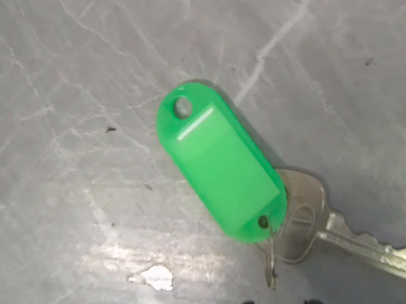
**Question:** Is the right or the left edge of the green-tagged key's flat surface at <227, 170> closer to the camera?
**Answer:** Right.

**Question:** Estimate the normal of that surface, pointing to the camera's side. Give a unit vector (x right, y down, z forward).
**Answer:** (-0.29, 0.10, -0.95)

